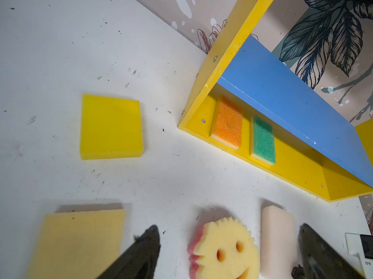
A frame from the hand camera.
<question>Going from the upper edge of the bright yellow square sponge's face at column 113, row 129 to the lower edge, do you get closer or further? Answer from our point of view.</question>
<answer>Closer</answer>
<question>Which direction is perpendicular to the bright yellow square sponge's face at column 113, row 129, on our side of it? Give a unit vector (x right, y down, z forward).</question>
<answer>[0.36, -0.44, -0.82]</answer>
